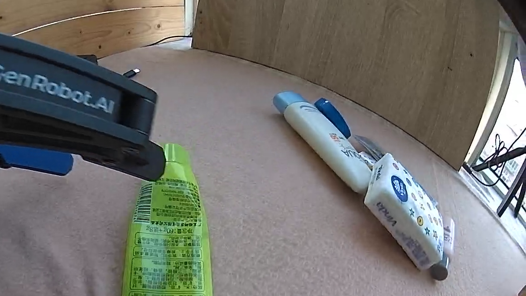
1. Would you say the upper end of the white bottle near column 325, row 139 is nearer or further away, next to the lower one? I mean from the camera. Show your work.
Ends: upper column 278, row 92; lower column 366, row 190
Axis, lower to upper (right, down, forward): x=-0.42, y=-0.59, z=0.69
Result: further away
